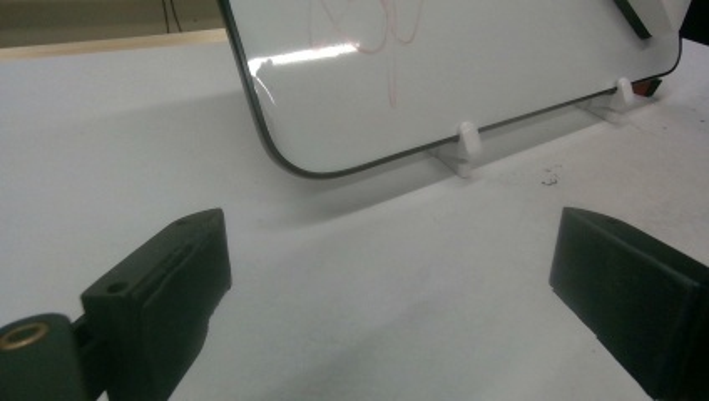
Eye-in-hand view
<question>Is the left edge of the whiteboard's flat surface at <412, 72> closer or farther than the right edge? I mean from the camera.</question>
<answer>closer</answer>
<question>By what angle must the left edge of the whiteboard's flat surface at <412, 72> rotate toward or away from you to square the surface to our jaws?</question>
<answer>turn it away from me by 25 deg</answer>
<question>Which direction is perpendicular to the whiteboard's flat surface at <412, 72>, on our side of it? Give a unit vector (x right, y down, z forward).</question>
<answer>(0.42, -0.02, -0.91)</answer>
